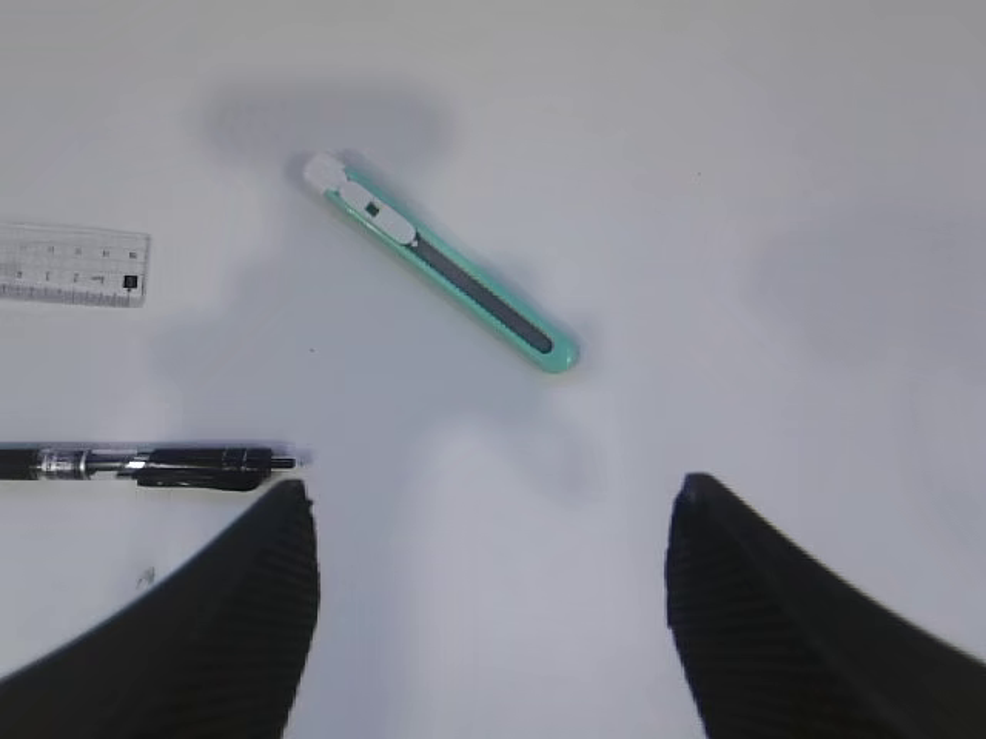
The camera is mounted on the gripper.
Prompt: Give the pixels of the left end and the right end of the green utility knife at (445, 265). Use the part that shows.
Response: (311, 159) and (572, 366)

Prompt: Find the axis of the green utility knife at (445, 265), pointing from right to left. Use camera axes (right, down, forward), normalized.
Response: (-0.78, -0.62, -0.02)

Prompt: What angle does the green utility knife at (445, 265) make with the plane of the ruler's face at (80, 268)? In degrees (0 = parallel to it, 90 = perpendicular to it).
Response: 2 degrees.

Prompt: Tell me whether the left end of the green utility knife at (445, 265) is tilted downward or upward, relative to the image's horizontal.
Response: Upward.

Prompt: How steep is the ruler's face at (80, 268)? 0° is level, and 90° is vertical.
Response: 1 degree.

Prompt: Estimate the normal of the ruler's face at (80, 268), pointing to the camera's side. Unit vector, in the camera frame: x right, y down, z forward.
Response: (0.03, -0.06, -1.00)

